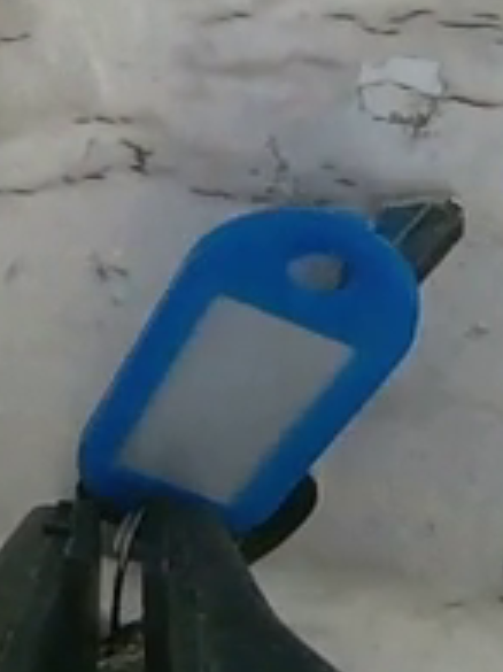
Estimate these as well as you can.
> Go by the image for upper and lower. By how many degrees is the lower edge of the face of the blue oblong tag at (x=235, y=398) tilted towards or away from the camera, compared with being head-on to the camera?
38° away
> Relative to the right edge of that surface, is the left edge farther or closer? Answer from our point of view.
Farther
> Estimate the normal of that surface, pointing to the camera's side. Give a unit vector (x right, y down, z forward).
(-0.15, 0.57, -0.81)
